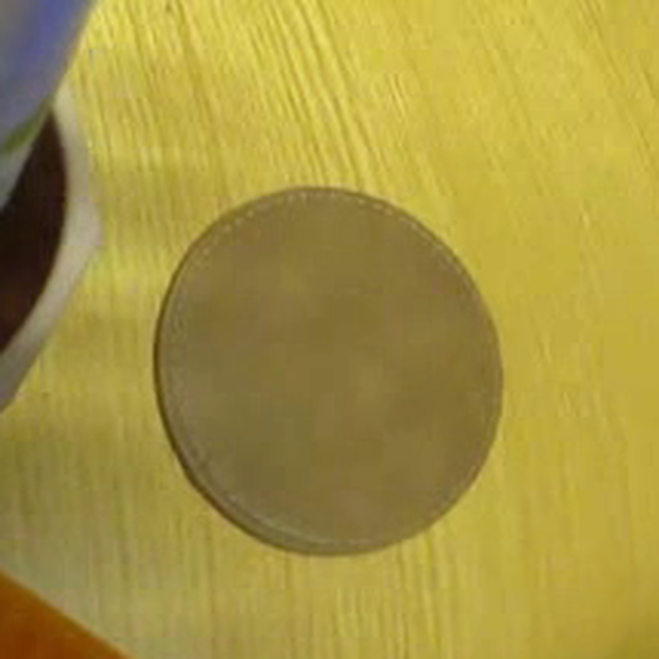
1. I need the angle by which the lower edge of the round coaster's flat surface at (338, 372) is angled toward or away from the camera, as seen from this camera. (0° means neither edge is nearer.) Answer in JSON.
{"direction": "toward", "degrees": 13}
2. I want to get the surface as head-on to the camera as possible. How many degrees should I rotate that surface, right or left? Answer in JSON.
{"turn": "left", "degrees": 33}
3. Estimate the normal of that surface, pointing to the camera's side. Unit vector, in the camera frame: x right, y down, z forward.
x=0.52, y=-0.23, z=-0.82
